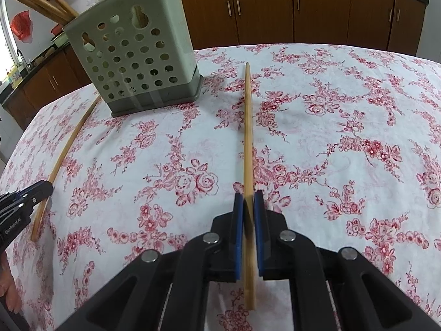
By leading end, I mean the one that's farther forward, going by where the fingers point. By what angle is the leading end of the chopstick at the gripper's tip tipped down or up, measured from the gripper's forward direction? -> Up by 36 degrees
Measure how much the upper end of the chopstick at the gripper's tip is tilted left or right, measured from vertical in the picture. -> 0 degrees
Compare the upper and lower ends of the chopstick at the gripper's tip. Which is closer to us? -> Lower
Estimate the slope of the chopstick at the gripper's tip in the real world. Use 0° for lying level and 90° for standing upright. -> 1 degree
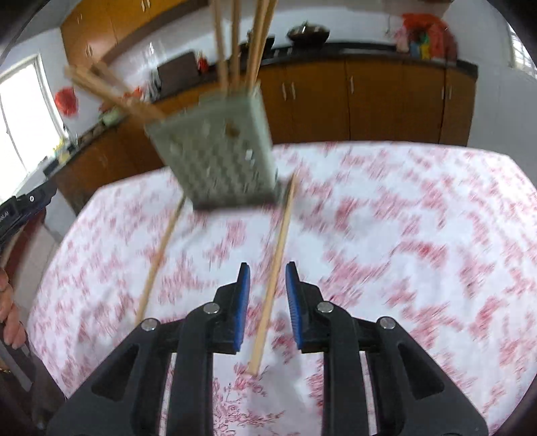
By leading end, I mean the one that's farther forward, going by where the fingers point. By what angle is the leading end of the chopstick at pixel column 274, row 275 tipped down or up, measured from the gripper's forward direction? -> Up by 34 degrees
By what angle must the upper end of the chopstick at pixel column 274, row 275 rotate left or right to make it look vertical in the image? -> Turn it left by 12 degrees
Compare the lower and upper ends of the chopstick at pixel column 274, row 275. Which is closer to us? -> Lower
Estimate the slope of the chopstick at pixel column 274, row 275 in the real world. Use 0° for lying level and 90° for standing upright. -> 0 degrees
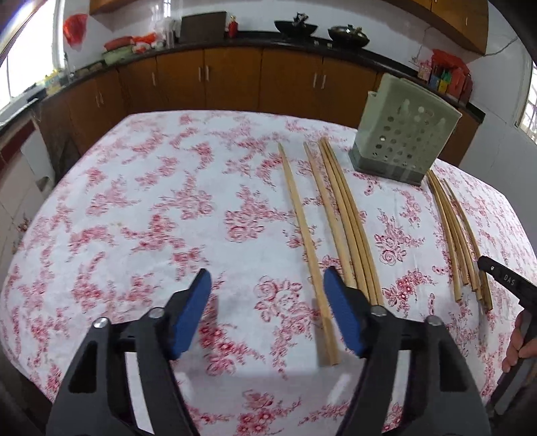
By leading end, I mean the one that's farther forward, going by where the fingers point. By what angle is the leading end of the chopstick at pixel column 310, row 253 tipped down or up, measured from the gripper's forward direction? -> Up by 35 degrees
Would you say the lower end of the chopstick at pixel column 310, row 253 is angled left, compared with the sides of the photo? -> No
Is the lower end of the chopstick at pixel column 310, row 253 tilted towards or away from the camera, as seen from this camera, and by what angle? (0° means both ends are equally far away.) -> Towards by 38 degrees
